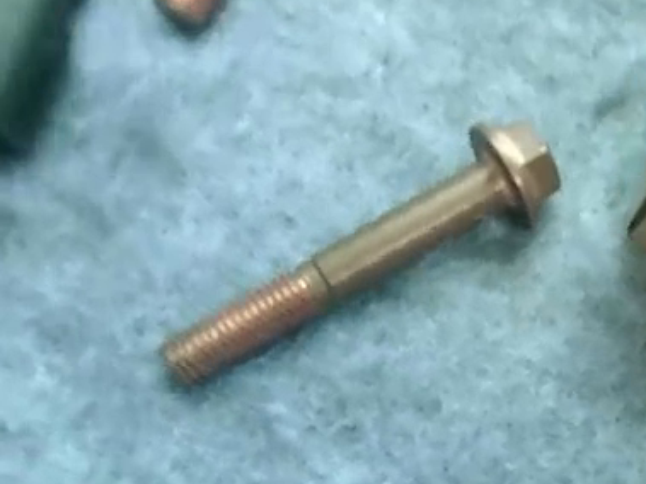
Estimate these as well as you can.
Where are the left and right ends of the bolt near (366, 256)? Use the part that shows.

(170, 372) and (548, 147)

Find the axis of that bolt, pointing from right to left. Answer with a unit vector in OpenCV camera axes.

(-0.85, 0.53, 0.02)

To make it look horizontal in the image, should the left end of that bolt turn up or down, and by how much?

turn it up by 31 deg

